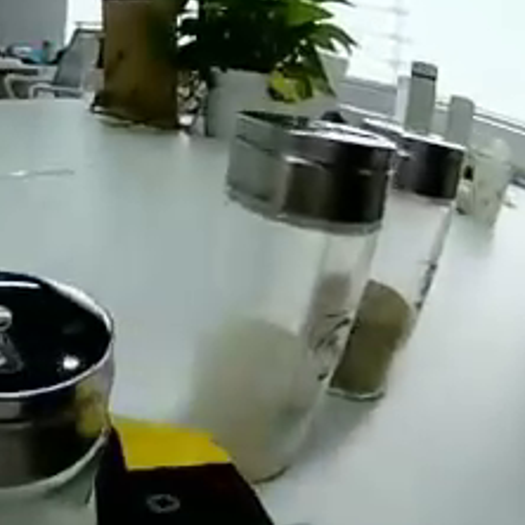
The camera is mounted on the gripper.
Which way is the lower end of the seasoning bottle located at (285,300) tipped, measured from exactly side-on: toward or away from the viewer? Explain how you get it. Ends: lower (229,473); upper (315,120)
Axis, upper to lower (right, down, forward): [-0.18, 0.92, 0.36]
Result: away
